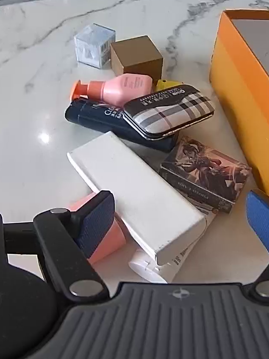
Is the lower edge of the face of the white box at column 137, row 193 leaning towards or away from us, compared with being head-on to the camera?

Towards

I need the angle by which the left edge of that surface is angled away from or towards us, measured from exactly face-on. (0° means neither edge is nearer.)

8° away

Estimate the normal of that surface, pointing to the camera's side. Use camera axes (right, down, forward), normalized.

x=-0.11, y=-0.63, z=-0.77

